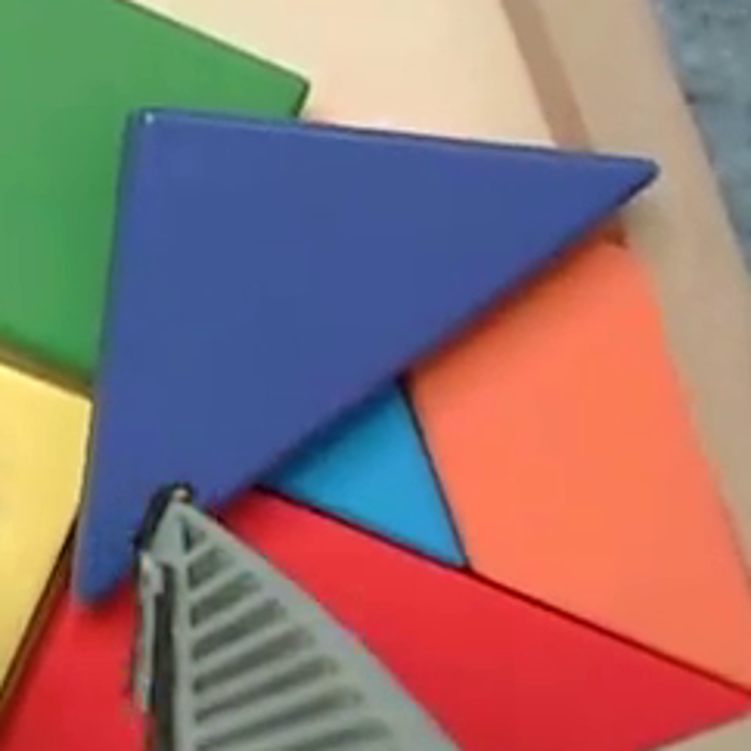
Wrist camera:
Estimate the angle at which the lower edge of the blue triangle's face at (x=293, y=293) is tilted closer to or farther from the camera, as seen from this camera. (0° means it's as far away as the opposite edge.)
7° farther from the camera

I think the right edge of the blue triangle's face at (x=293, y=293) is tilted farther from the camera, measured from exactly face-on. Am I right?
yes

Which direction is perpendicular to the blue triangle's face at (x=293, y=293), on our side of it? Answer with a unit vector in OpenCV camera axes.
(0.28, 0.18, -0.94)

